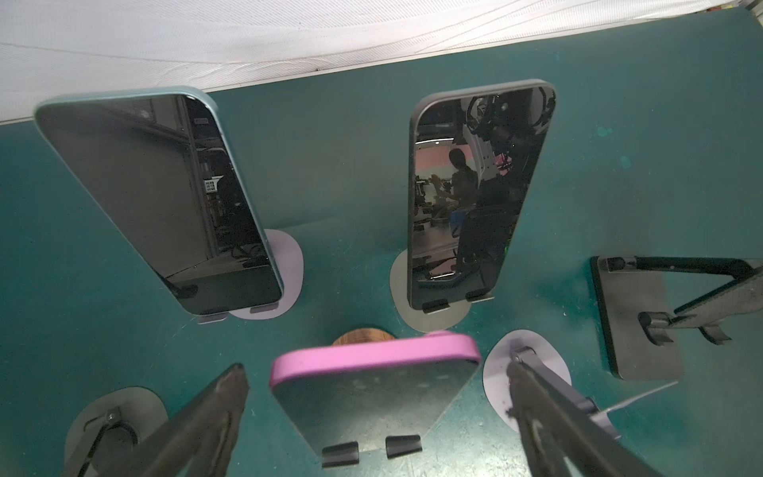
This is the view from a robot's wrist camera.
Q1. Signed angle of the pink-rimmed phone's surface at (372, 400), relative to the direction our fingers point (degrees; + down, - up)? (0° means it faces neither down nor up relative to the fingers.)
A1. 18

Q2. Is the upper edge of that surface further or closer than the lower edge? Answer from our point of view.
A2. Closer.

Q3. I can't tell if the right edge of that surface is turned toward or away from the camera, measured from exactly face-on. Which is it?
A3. Away.

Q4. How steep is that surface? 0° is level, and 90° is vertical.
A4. 57 degrees.

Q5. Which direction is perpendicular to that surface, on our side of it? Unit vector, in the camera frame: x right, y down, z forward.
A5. [0.13, 0.71, -0.69]

